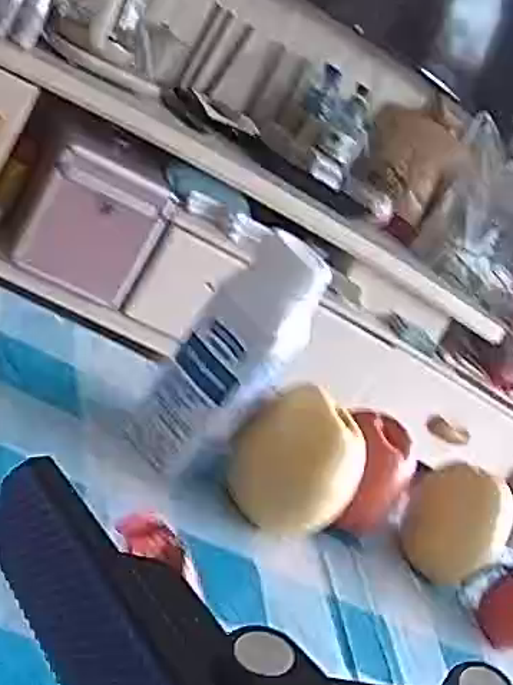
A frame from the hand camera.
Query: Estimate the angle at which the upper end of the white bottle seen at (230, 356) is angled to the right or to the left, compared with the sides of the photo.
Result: to the right by 38 degrees
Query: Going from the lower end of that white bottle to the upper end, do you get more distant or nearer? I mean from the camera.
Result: nearer
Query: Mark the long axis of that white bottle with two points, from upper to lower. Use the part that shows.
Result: (310, 248) and (143, 459)
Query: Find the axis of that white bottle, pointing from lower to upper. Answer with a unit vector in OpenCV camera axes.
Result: (0.63, -0.75, -0.21)
